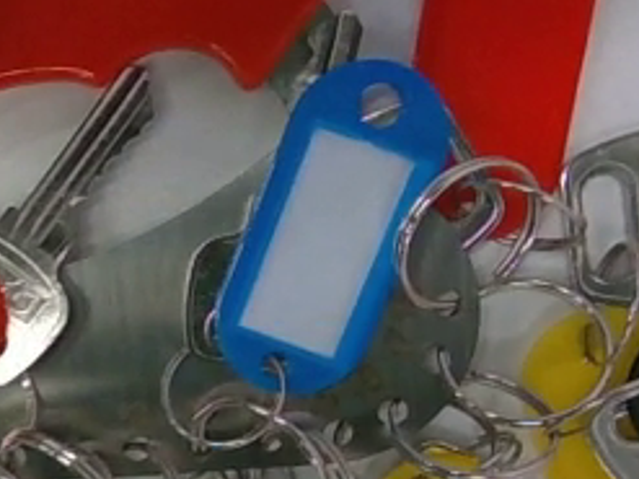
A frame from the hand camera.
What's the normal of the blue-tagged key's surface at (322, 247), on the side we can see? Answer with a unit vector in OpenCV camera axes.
x=0.12, y=0.04, z=-0.99
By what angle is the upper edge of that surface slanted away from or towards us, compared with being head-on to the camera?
3° towards
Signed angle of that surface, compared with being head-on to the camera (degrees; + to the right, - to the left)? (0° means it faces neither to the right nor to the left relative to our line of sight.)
7
